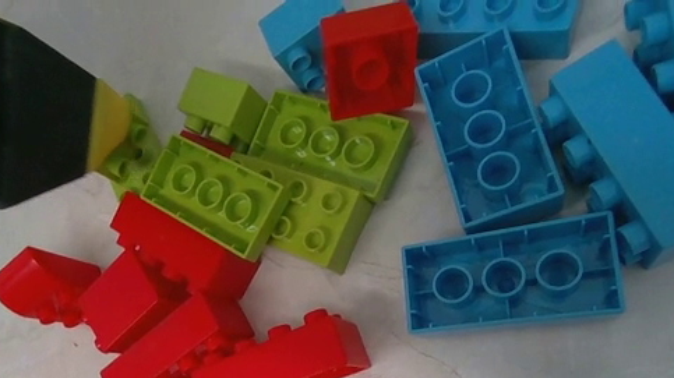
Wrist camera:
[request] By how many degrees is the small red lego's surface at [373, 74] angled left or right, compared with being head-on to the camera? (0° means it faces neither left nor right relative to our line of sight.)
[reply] Right by 8°
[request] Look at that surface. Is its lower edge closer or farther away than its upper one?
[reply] Farther away
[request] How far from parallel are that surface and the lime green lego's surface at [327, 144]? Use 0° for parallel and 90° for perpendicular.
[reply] 59°
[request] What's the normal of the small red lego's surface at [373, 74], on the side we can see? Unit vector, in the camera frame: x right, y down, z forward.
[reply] [0.08, 0.63, -0.78]
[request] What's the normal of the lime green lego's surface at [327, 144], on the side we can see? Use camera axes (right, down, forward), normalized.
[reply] [-0.38, -0.24, -0.90]
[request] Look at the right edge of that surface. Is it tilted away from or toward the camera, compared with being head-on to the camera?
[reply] Toward
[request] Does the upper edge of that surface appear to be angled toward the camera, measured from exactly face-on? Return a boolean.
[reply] False
